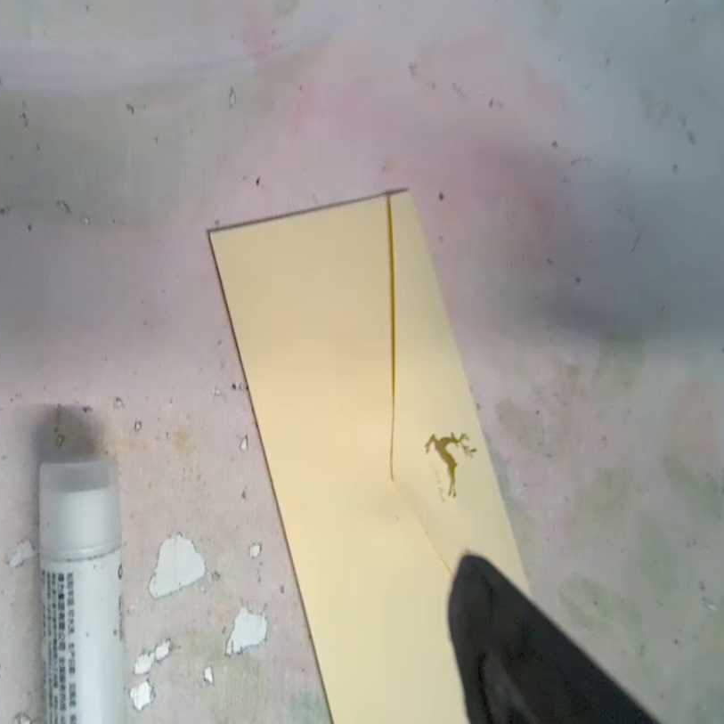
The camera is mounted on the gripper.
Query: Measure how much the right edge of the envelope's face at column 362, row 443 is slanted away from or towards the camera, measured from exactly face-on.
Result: Away by 37 degrees
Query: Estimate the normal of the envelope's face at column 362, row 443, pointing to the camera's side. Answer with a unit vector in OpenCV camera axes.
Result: (0.60, -0.06, -0.80)
